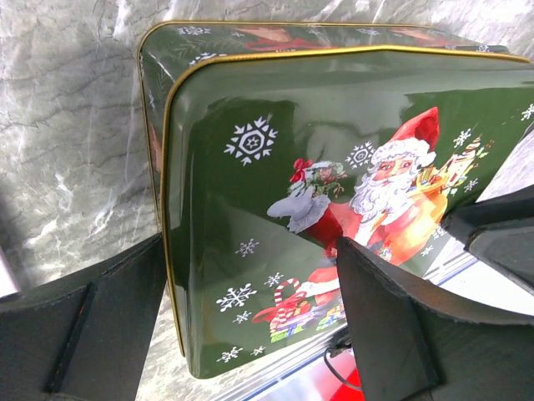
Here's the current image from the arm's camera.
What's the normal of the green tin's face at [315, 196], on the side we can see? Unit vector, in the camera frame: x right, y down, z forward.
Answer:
x=0.42, y=0.60, z=-0.68
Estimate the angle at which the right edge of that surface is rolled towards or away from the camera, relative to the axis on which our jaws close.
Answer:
25° away
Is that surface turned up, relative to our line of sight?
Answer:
nope
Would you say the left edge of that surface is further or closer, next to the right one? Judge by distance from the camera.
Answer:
closer
